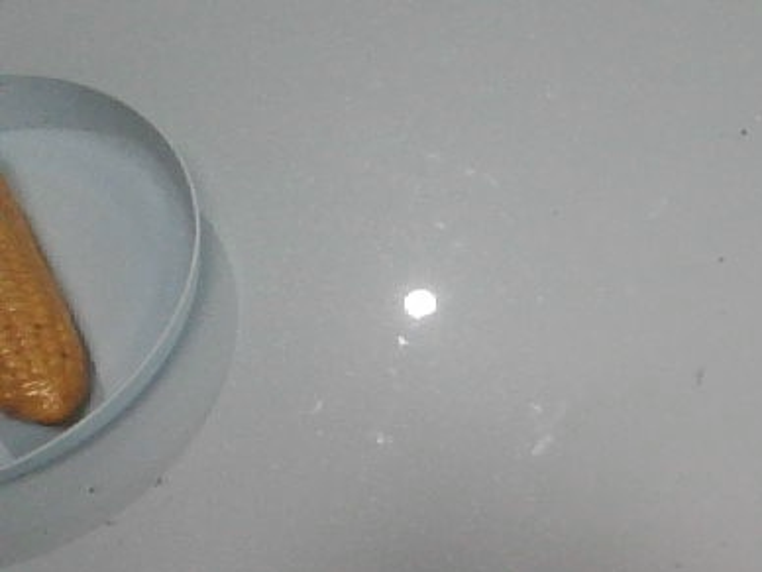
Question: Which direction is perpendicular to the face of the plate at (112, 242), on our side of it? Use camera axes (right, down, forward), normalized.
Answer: [-0.21, -0.54, -0.82]

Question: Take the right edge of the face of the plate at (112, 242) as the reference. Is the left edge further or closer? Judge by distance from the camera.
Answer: Further

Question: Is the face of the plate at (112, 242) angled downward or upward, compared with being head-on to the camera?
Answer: Upward

